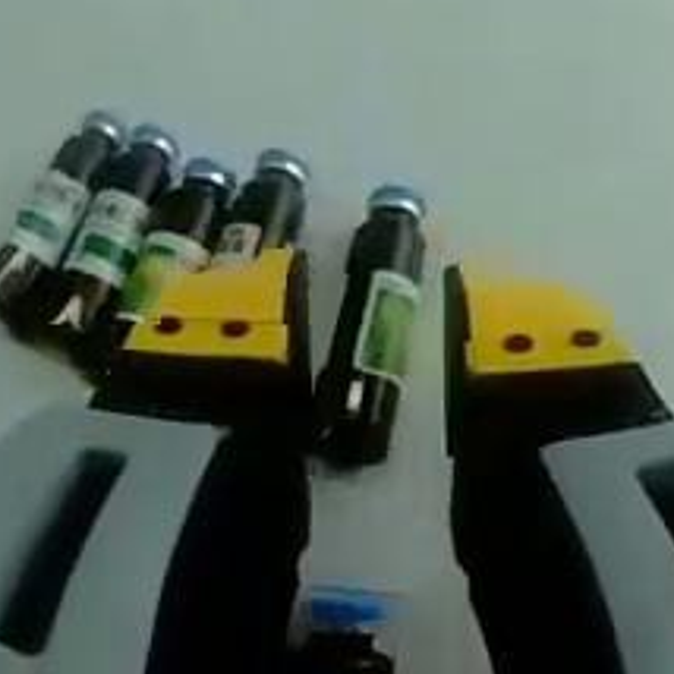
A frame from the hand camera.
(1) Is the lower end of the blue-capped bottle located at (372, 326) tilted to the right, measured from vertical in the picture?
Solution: No.
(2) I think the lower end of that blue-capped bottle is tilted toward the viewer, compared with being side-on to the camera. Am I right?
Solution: Yes.
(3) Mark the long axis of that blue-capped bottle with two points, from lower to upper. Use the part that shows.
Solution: (345, 464) and (398, 186)
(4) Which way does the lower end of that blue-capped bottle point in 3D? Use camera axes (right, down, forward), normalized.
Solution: [-0.20, 0.92, -0.33]
